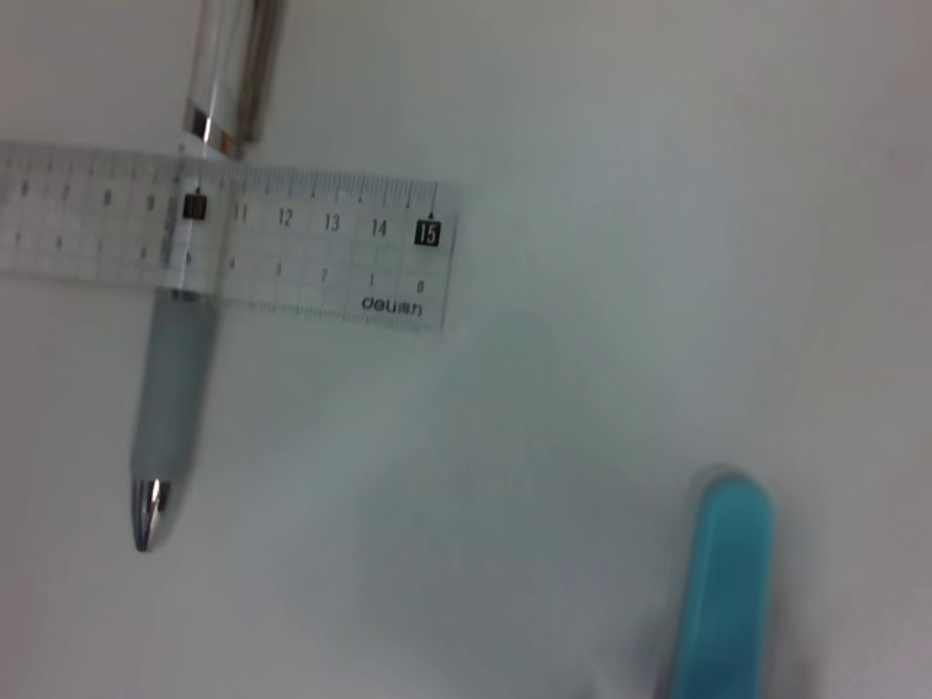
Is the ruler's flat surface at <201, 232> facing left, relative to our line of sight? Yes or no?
Yes.
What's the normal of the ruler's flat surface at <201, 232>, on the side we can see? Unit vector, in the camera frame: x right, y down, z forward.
[-0.22, -0.05, -0.97]
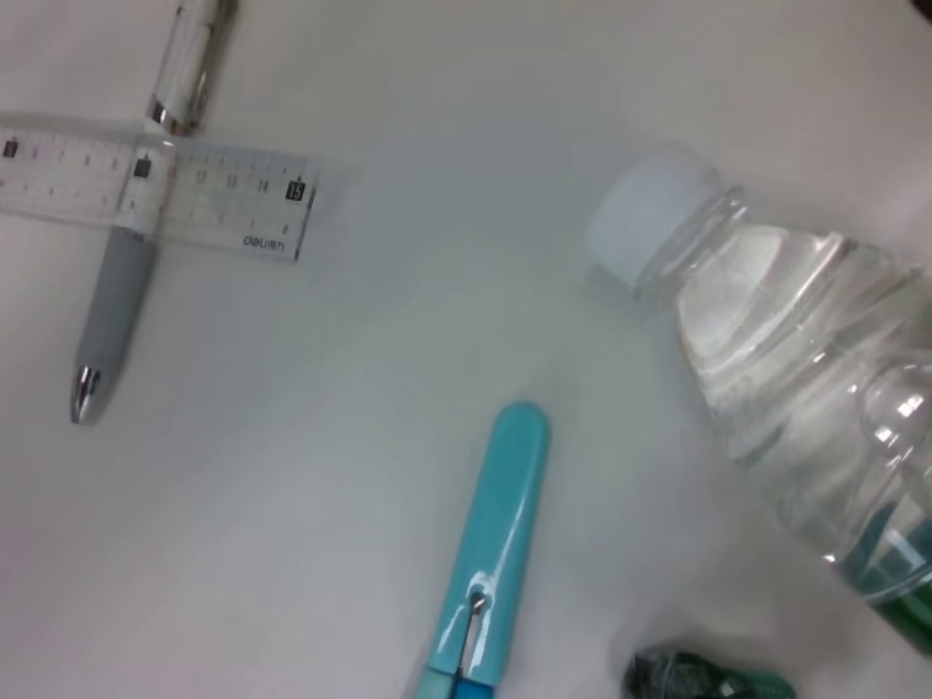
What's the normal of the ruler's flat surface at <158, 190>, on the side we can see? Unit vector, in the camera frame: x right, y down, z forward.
[-0.34, -0.17, -0.92]
